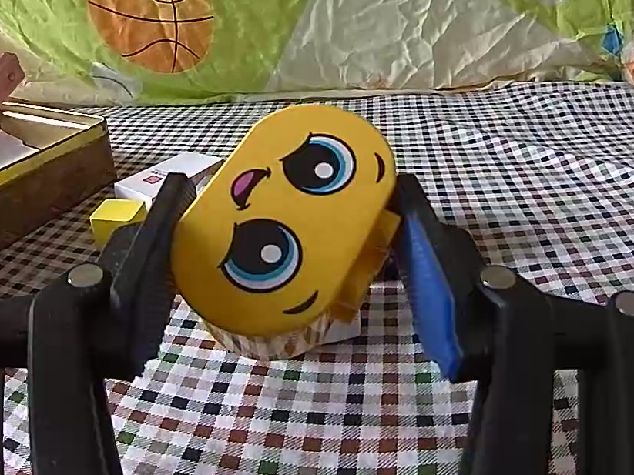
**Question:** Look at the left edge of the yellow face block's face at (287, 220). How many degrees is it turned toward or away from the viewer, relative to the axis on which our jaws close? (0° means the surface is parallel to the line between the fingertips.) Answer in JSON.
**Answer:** {"direction": "away", "degrees": 2}

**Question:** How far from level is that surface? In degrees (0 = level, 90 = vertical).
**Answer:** 35°

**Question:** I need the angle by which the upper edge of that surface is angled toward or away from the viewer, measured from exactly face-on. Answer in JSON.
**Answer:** {"direction": "away", "degrees": 25}

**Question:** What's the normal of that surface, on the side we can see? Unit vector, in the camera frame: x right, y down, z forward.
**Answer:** [0.03, -0.38, -0.92]

